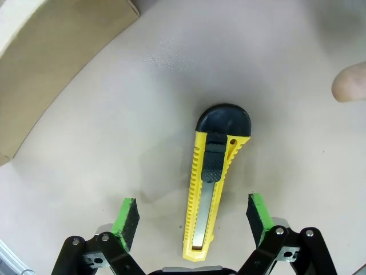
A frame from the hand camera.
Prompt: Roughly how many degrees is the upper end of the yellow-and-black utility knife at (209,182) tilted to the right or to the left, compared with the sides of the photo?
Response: right by 13 degrees

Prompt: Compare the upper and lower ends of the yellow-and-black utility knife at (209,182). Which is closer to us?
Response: upper

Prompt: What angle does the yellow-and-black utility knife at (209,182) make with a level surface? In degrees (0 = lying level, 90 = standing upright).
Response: 4 degrees

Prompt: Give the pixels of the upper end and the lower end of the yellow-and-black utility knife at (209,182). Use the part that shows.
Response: (225,103) and (190,260)

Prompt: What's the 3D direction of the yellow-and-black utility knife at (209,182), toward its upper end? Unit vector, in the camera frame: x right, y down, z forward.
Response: x=0.13, y=-0.93, z=-0.34

